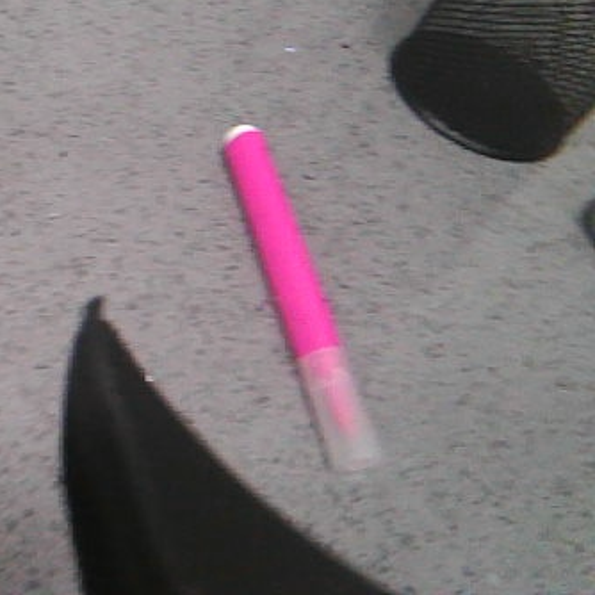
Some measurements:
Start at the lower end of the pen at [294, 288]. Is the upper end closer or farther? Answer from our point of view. Farther.
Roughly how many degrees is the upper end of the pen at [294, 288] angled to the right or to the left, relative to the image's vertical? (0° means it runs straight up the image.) Left by 19 deg.
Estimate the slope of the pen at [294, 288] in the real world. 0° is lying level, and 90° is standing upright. 2 deg.
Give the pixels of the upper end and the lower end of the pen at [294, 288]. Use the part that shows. [238, 125] and [357, 469]
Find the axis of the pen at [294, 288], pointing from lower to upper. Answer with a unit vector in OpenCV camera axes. (-0.27, -0.87, 0.42)
